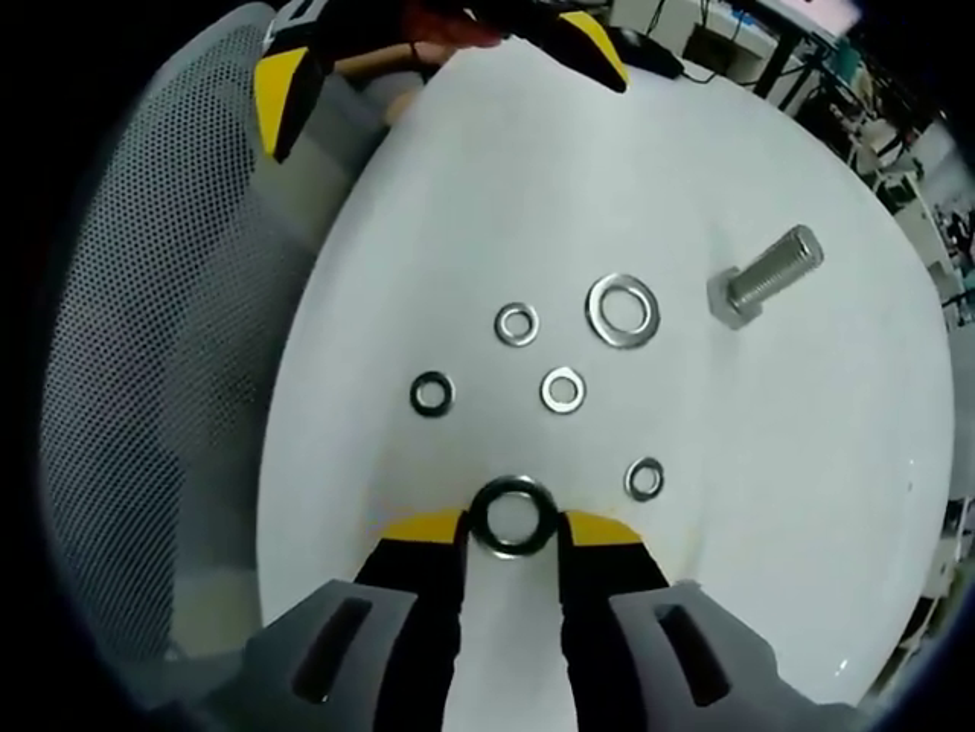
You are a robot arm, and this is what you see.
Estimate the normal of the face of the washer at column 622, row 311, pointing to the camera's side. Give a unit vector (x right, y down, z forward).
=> x=-0.05, y=-0.23, z=-0.97
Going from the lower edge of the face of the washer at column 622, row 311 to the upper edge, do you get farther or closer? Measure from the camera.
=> Farther.
